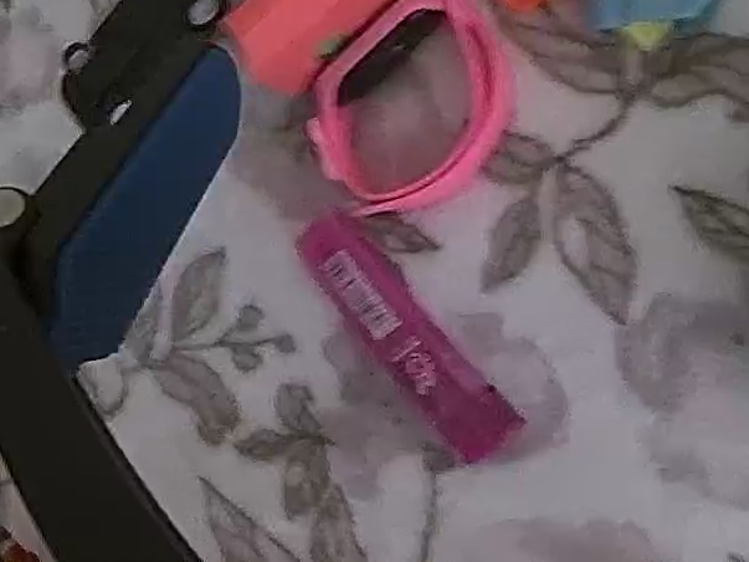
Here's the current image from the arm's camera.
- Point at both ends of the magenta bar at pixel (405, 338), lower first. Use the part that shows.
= (501, 450) and (317, 218)
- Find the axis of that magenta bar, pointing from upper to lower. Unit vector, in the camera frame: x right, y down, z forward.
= (0.54, 0.79, -0.27)
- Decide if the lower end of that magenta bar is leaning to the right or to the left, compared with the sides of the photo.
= right
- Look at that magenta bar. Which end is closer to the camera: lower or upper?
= lower
